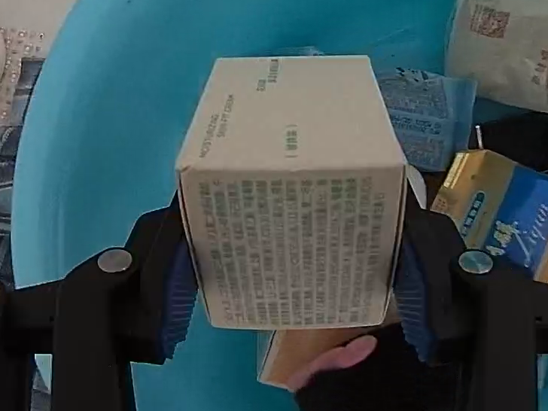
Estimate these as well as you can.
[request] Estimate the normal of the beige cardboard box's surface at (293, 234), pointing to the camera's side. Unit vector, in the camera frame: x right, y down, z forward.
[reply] (-0.05, 0.63, -0.77)
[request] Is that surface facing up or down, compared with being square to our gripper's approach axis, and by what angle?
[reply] down by 5 degrees
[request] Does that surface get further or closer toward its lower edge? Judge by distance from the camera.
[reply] further
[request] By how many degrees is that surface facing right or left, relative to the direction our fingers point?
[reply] left by 1 degree
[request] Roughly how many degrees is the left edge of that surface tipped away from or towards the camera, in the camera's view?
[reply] away by 1 degree
